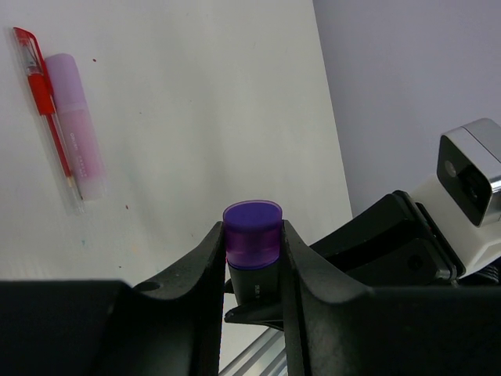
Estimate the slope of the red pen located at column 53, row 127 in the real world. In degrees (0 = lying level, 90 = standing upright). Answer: 3 deg
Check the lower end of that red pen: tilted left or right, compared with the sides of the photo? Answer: right
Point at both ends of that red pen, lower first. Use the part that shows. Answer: column 79, row 212 and column 21, row 27
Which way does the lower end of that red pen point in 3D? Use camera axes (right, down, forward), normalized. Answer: [0.21, 0.97, 0.16]
